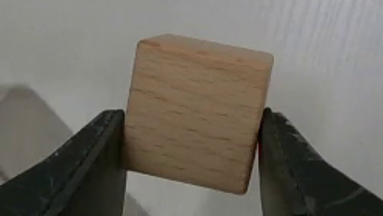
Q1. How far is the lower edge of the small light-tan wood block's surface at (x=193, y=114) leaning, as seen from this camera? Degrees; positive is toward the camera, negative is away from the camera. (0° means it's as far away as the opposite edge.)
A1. -12

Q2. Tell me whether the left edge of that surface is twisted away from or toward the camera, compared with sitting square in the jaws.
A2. away

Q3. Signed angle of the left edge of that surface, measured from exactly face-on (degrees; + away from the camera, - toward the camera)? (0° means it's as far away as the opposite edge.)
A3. 11

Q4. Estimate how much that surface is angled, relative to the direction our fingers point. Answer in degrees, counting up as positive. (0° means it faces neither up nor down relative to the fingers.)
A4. 44

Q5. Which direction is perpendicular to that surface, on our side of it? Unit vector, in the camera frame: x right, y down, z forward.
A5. (-0.19, 0.19, -0.96)

